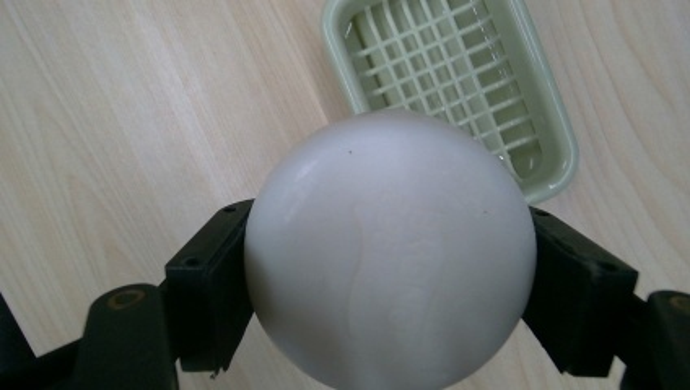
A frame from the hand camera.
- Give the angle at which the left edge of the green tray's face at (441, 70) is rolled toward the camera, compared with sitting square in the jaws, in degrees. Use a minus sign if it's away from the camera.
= -3
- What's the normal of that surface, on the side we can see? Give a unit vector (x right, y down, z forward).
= [-0.04, 0.17, -0.98]
